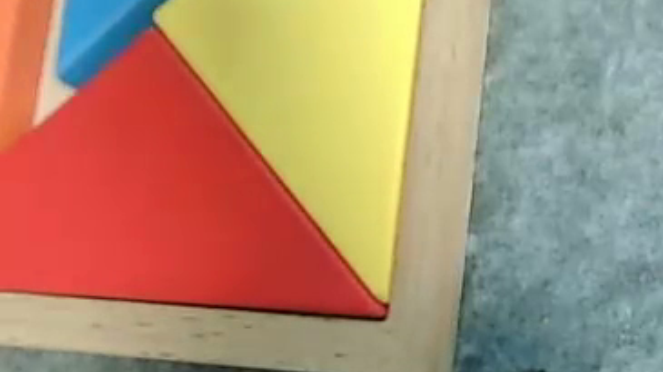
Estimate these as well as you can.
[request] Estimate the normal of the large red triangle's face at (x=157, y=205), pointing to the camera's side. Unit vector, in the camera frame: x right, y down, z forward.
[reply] x=-0.40, y=-0.20, z=-0.89
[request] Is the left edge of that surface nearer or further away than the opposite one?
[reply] Further away
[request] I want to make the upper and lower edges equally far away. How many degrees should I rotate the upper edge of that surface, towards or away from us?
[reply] Turn it 12° towards us
